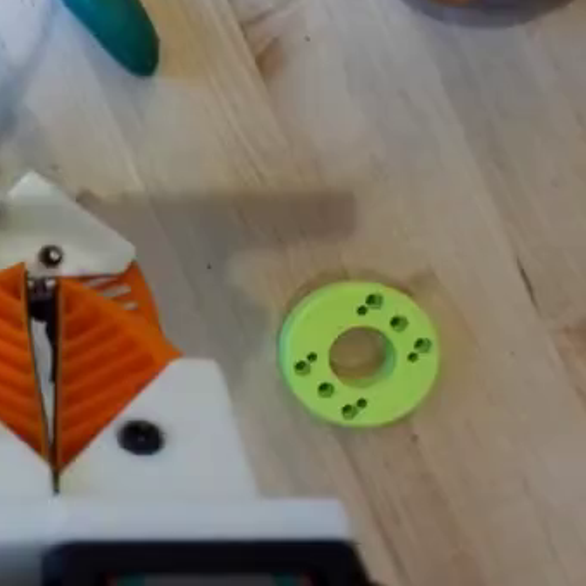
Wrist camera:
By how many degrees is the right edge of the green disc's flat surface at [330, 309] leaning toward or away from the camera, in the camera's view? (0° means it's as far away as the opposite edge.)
Away from the camera by 16°.
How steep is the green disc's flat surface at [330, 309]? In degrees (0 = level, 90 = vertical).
1°.
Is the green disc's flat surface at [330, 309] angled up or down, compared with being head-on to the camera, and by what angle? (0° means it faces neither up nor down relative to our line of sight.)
Down by 9°.
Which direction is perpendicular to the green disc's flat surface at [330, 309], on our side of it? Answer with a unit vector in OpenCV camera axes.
x=0.22, y=0.13, z=-0.97
